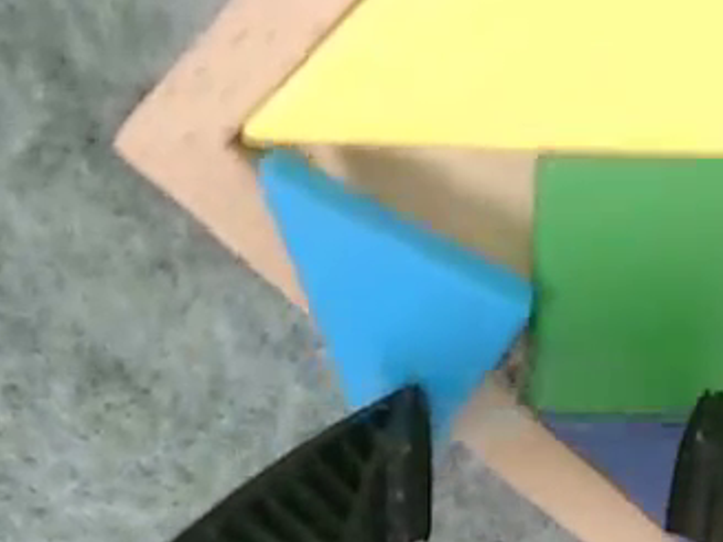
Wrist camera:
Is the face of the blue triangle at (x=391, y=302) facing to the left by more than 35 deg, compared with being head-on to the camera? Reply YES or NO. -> NO
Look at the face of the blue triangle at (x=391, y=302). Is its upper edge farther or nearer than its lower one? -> Nearer.
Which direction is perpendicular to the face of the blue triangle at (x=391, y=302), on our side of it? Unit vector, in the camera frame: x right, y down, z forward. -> [-0.21, 0.58, -0.79]
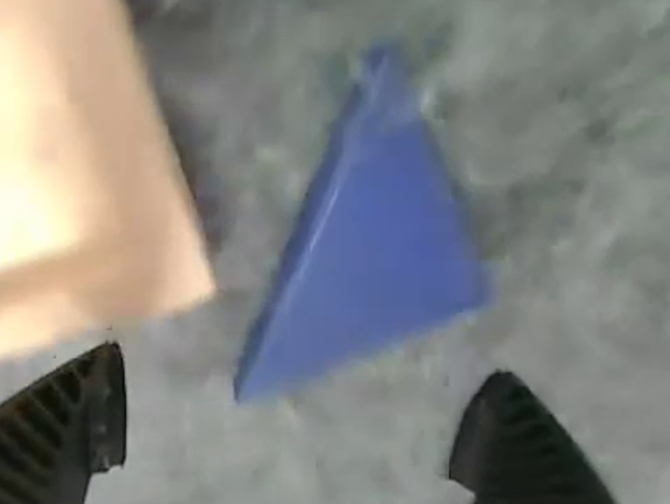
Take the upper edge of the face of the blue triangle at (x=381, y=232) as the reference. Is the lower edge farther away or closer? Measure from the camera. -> Farther away.
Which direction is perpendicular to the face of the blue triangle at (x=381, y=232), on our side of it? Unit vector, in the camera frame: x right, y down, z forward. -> [0.22, 0.53, -0.82]
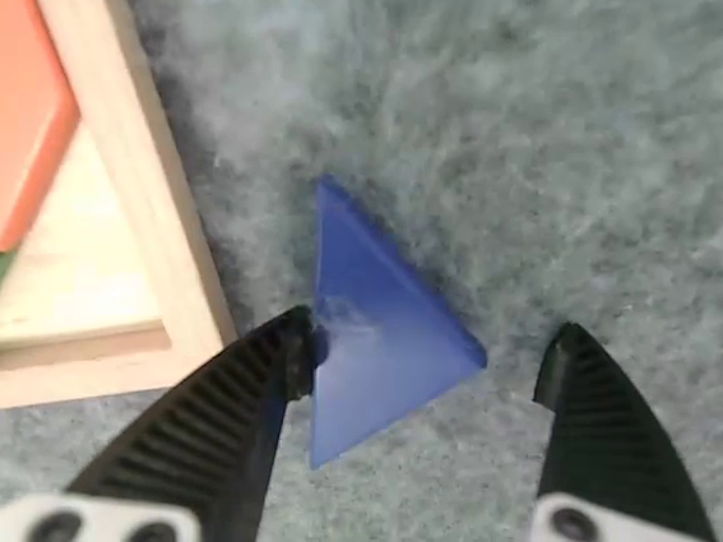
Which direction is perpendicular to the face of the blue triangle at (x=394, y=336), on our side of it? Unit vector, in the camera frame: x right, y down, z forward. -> [0.12, 0.36, -0.92]
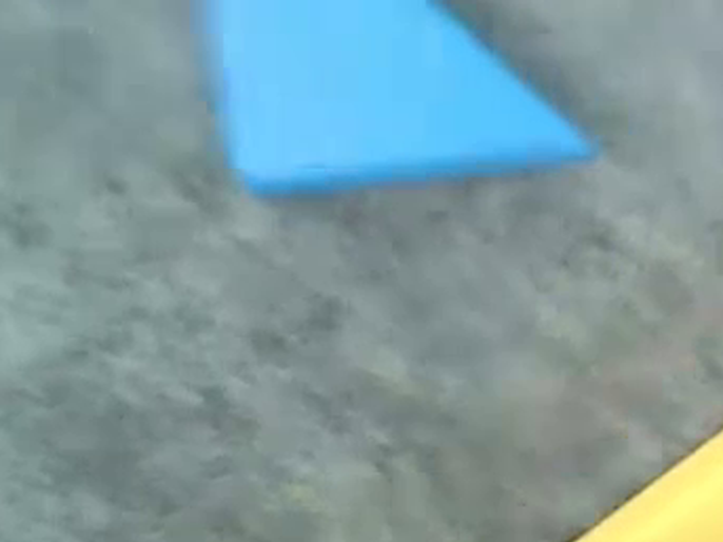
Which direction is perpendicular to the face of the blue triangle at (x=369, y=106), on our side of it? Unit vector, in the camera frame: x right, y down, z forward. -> [-0.07, 0.19, -0.98]
